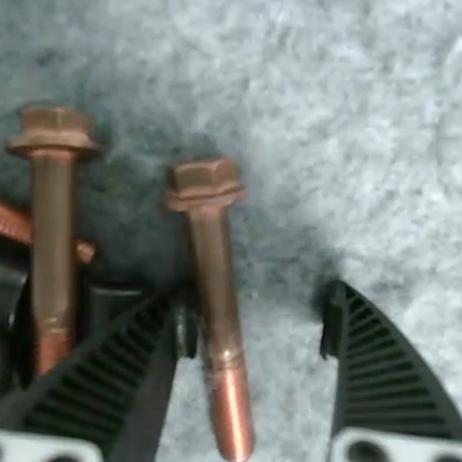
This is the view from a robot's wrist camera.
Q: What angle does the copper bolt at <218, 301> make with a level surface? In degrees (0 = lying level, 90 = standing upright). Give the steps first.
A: Ends: upper <201, 160>; lower <237, 461>
Axis, lower to upper (right, down, forward): (-0.11, -0.97, -0.21)
Up: (-0.01, 0.20, -0.98)
Result: 1°
